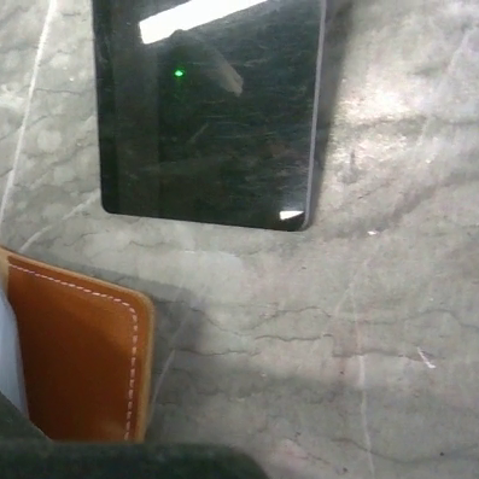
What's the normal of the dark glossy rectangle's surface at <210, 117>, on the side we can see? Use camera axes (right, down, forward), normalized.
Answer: x=-0.44, y=0.19, z=-0.88
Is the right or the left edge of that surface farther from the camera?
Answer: The left edge
